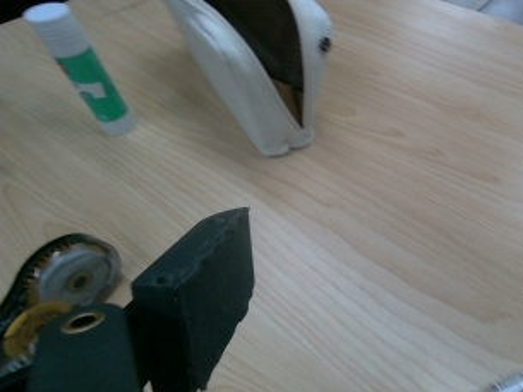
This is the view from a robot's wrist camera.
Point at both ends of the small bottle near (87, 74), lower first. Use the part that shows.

(123, 133) and (43, 3)

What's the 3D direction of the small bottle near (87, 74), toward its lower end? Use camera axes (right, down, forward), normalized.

(0.17, 0.64, 0.75)

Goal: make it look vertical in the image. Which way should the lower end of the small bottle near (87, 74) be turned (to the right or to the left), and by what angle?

turn it left by 32 deg

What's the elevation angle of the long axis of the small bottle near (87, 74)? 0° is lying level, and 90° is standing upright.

89 deg

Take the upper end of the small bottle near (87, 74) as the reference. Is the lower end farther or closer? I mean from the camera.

farther

